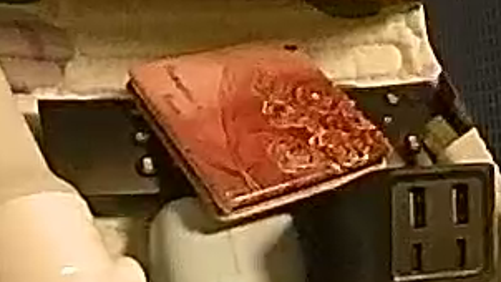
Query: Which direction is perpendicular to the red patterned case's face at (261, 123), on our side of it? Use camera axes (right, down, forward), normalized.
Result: [0.23, -0.68, -0.69]
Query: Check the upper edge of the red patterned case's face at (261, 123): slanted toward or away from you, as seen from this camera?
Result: away
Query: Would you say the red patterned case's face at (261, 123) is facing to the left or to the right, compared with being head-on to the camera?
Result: right
